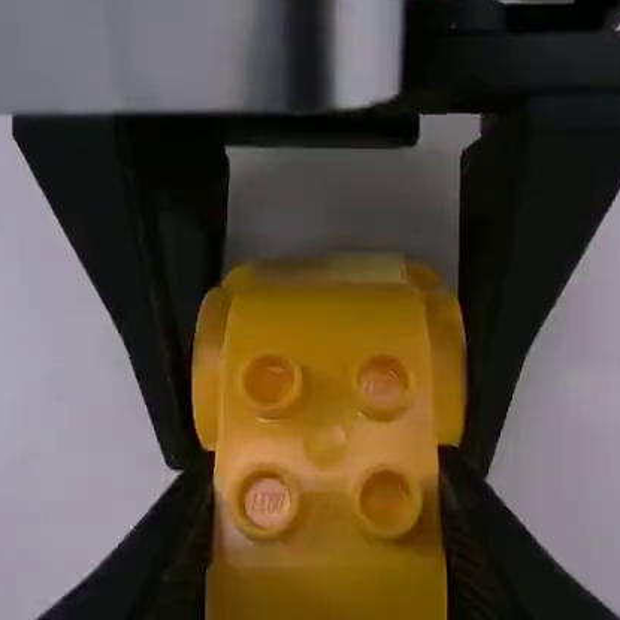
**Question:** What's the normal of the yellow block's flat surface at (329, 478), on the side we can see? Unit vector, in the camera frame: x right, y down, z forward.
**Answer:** (-0.04, -0.32, -0.95)

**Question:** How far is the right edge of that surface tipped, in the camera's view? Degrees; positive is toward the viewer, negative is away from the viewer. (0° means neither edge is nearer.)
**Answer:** 0

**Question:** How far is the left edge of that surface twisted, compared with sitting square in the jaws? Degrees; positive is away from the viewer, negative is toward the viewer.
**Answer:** 0

